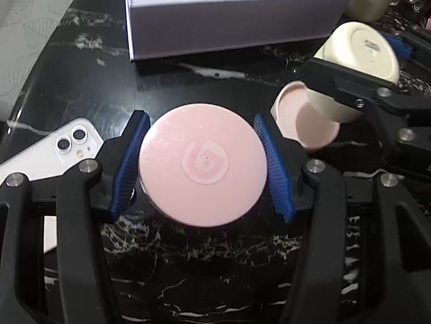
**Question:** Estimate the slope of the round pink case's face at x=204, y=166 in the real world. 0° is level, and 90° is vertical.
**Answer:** 4 degrees

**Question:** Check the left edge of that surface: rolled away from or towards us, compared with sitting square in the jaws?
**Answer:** towards us

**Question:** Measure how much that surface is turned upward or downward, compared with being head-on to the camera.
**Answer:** 10 degrees upward

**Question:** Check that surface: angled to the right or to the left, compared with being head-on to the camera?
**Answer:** to the right

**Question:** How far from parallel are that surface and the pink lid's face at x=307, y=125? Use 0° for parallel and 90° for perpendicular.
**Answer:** 9 degrees

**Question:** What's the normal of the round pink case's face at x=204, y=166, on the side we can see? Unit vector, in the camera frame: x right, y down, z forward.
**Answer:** (0.22, -0.20, -0.96)

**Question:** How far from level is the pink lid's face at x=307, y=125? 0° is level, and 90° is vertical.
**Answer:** 5 degrees

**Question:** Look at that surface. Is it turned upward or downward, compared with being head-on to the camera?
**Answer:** upward

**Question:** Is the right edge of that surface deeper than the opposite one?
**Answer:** yes

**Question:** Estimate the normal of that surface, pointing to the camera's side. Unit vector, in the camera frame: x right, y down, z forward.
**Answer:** (0.12, -0.32, -0.94)

